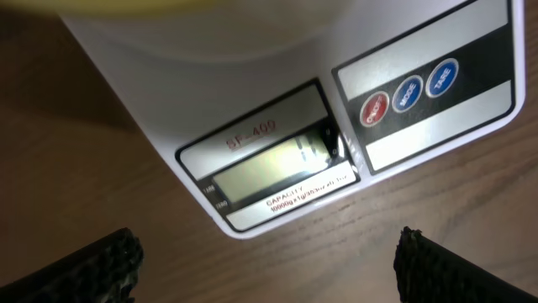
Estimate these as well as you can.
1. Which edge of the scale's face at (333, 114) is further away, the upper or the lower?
Lower
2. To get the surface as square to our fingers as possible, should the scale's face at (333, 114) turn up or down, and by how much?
Turn it 1° up
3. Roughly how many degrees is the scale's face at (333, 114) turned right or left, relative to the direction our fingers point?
4° right
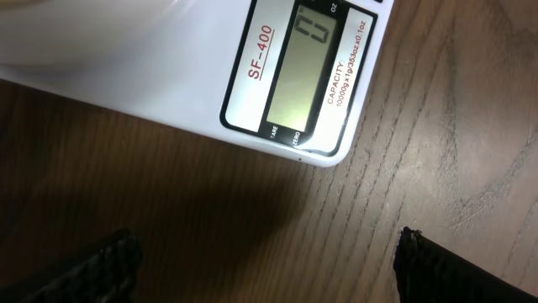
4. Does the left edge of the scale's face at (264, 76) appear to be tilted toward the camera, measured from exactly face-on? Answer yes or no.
Yes
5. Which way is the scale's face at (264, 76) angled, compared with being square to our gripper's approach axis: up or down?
Up
